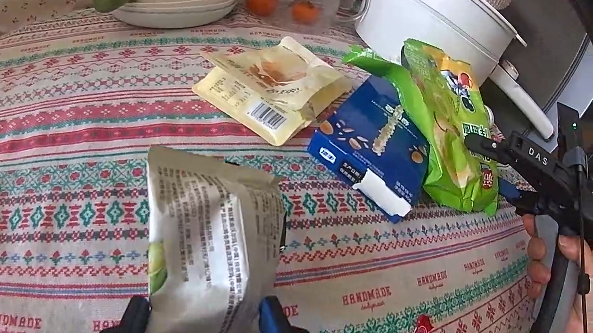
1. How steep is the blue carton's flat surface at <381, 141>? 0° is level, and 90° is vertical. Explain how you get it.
Normal (right, down, forward): [0.29, -0.61, -0.73]
Up: [0.34, -0.62, -0.70]
Result: 4 degrees.
